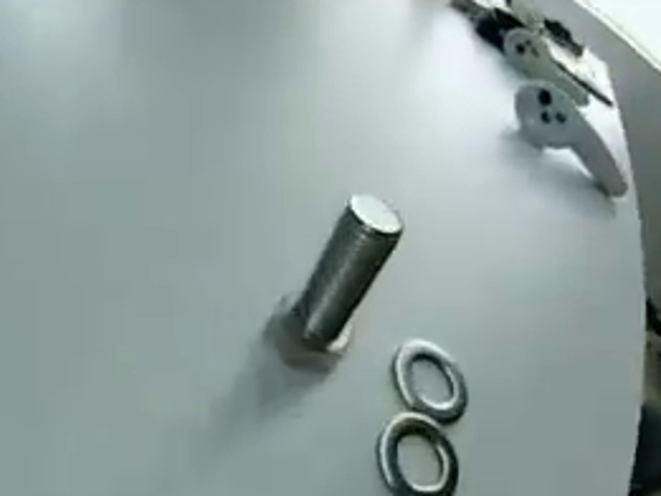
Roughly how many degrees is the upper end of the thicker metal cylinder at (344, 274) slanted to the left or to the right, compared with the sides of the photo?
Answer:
Right by 30°.
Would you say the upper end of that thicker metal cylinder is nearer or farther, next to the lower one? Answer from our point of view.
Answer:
Nearer.
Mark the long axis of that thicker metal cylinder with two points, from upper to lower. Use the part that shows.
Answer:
(383, 202) and (301, 345)
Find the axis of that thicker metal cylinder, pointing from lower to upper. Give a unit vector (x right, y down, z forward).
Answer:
(0.38, -0.70, -0.61)
